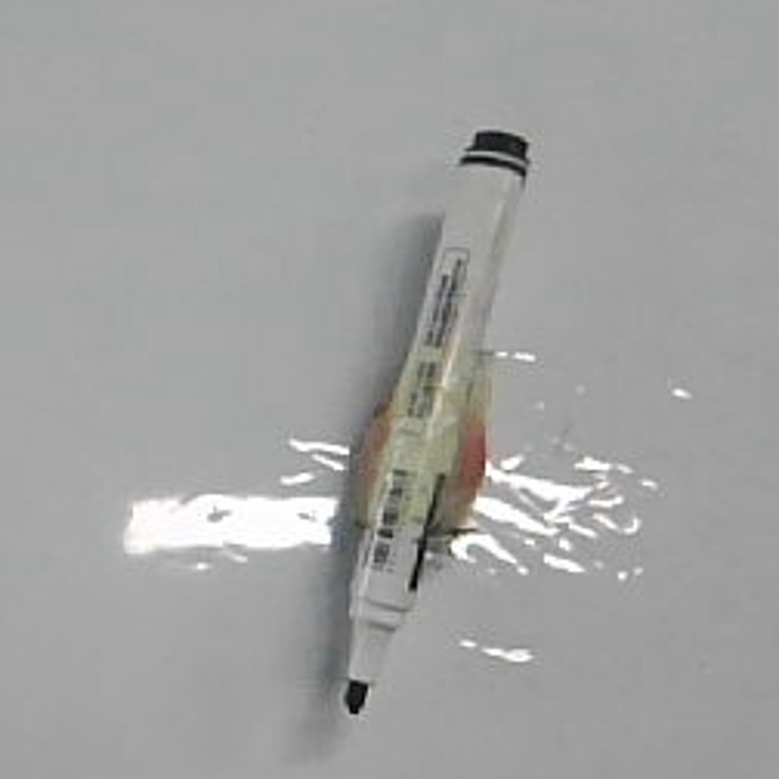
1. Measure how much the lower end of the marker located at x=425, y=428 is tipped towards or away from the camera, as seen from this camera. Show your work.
Ends: lower x=353, y=712; upper x=500, y=132
Axis, upper to lower (right, down, forward): [-0.23, 0.96, -0.13]
Result: towards the camera by 6 deg
